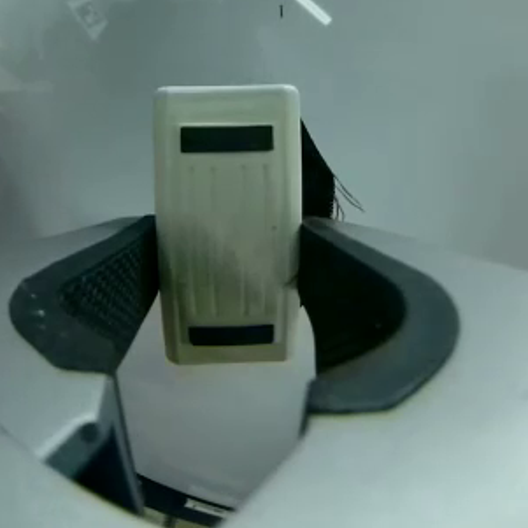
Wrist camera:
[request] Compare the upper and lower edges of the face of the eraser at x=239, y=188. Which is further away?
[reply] The lower edge.
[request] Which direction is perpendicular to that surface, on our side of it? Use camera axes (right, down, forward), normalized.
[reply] (0.20, 0.42, -0.88)
